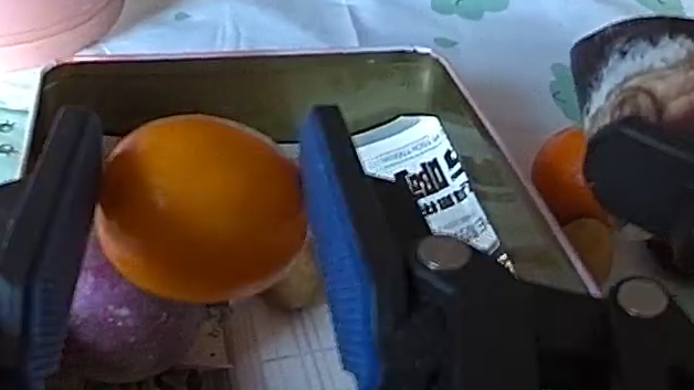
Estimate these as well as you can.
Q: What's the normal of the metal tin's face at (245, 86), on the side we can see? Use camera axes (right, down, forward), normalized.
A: x=0.21, y=0.68, z=-0.70
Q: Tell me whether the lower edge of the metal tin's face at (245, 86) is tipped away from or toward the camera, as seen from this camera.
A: Away
